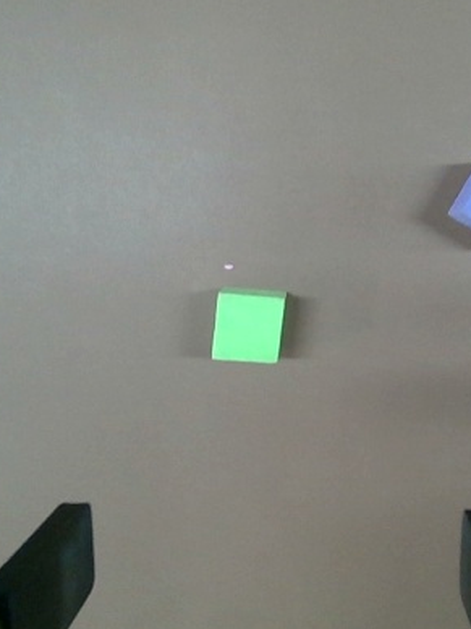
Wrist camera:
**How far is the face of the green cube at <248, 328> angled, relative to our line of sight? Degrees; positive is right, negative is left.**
-4

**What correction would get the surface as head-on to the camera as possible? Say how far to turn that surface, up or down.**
Turn it 8° up.

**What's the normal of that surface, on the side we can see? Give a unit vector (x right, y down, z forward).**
[-0.10, 0.11, -0.99]

